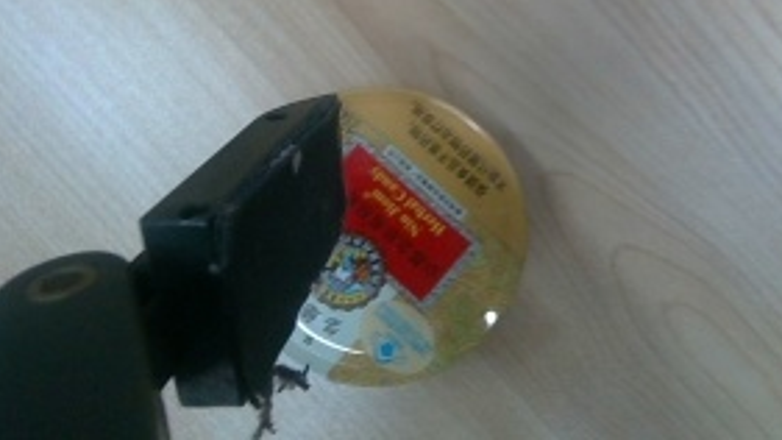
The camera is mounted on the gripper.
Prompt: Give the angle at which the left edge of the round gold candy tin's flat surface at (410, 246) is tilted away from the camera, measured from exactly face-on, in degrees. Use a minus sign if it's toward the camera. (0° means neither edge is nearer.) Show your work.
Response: Normal (right, down, forward): (-0.11, 0.08, -0.99)
Result: 4

